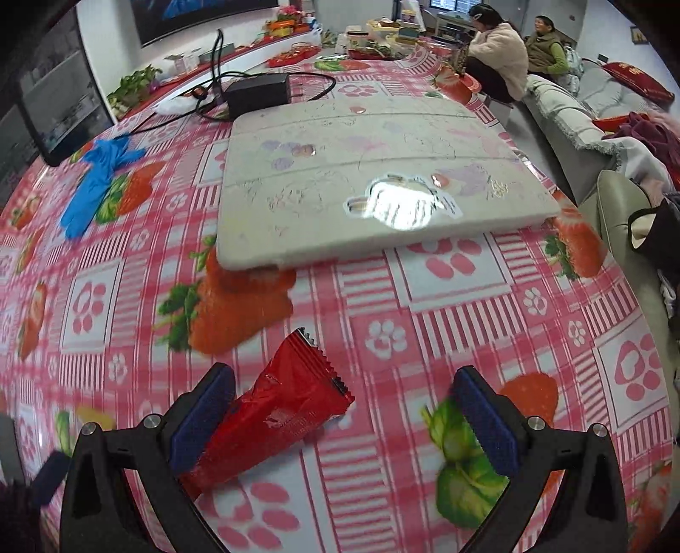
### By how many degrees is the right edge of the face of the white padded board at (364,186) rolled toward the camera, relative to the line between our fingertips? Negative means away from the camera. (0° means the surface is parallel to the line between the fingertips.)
0

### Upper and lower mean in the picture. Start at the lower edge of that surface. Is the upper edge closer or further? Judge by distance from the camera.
further

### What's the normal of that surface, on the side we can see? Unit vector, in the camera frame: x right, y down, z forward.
[-0.01, -0.49, -0.87]

